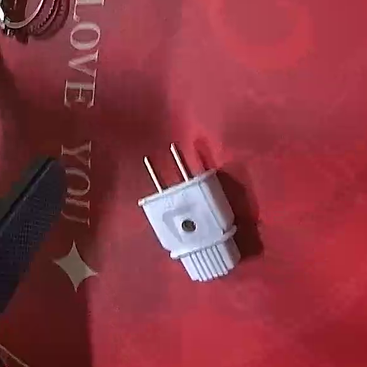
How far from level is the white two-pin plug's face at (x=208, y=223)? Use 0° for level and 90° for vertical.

4°.

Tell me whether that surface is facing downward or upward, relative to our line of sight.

Downward.

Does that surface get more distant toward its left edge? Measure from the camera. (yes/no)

Yes.

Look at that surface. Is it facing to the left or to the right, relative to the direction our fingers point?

To the left.

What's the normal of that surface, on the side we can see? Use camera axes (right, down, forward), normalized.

(-0.30, 0.21, -0.93)

